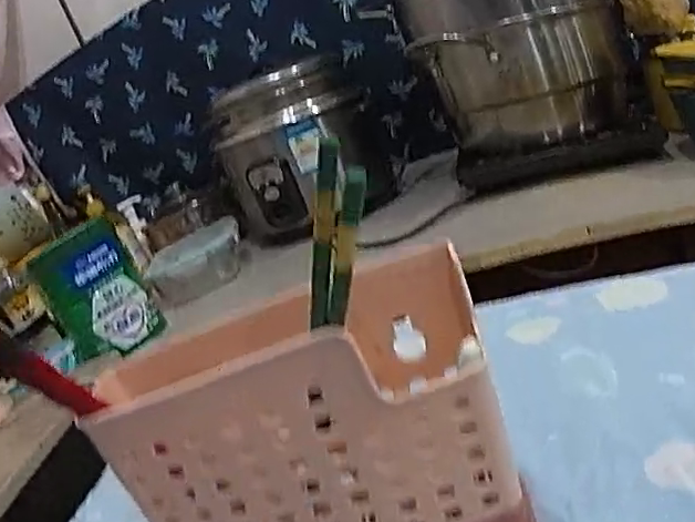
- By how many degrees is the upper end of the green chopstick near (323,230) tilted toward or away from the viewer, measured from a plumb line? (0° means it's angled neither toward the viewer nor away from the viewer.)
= toward by 9 degrees
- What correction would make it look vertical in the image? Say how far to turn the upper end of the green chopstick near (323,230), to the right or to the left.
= turn it left by 3 degrees
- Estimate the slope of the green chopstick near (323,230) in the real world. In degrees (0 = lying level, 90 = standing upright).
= 65 degrees
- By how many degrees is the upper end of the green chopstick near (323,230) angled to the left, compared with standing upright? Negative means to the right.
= -24
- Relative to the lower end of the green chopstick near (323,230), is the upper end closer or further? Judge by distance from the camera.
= closer
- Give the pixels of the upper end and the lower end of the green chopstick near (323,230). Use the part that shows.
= (329,134) and (319,327)
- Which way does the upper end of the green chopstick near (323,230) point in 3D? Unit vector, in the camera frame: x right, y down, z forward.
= (0.06, -0.93, -0.37)
